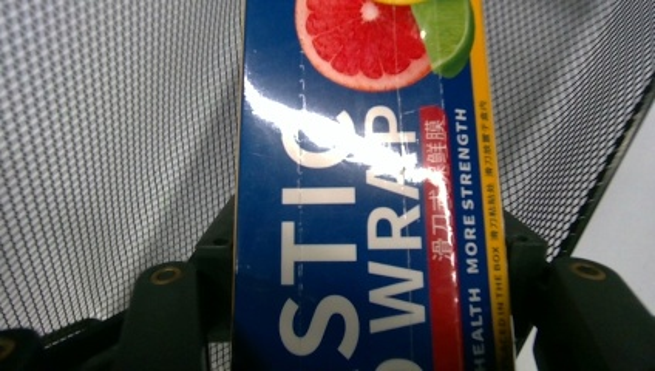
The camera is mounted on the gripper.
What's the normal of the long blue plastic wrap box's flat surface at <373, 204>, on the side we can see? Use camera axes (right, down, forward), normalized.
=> x=-0.02, y=-0.17, z=-0.98
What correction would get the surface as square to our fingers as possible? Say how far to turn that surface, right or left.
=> turn it right by 2 deg
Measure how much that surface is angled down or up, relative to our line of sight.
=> up by 7 deg
